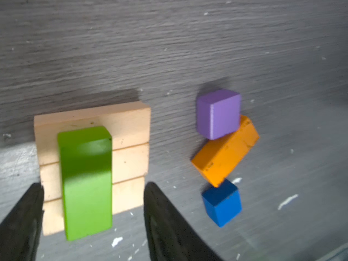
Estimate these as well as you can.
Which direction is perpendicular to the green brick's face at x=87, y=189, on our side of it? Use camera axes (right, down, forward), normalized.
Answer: (0.62, 0.40, -0.68)
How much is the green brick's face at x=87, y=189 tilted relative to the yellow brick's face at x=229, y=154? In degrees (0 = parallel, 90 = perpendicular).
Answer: 0 degrees
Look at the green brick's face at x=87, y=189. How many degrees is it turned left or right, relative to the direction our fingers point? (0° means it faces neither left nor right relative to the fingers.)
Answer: 15 degrees right
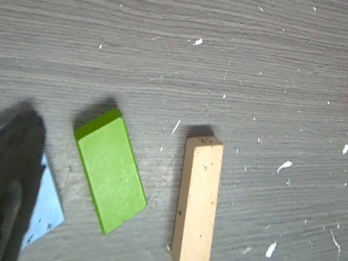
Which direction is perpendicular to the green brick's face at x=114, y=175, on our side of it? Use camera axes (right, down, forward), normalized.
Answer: (0.39, 0.38, -0.84)
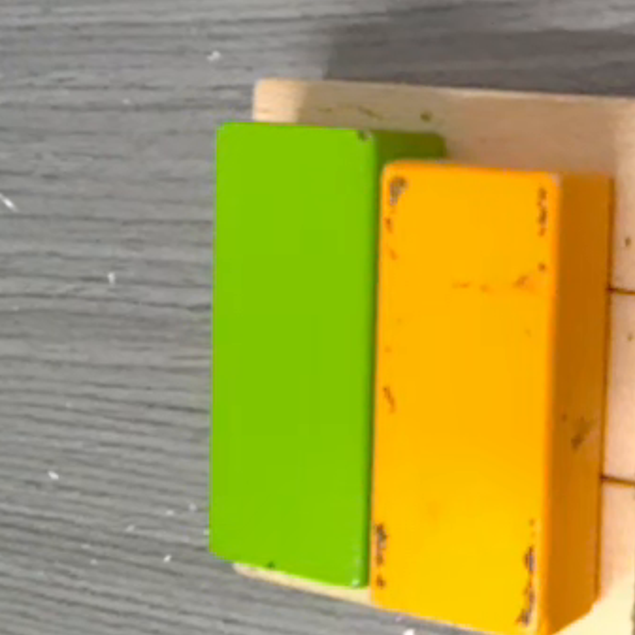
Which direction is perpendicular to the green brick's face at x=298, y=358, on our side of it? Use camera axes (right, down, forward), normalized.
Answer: (-0.69, 0.08, -0.71)
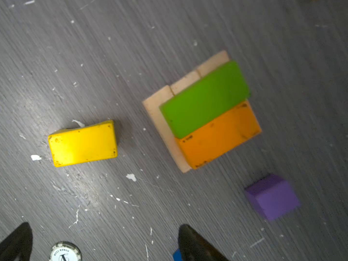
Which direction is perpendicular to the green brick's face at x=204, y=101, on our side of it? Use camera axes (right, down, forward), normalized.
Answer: (0.31, 0.13, -0.94)
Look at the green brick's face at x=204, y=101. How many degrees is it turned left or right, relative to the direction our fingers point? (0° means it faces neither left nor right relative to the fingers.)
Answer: 5 degrees left
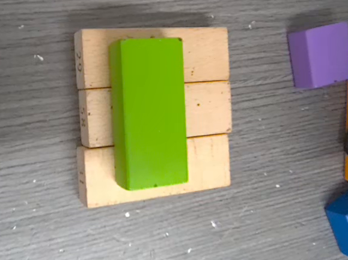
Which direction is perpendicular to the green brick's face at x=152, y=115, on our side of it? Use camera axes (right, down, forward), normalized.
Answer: (0.46, 0.07, -0.88)
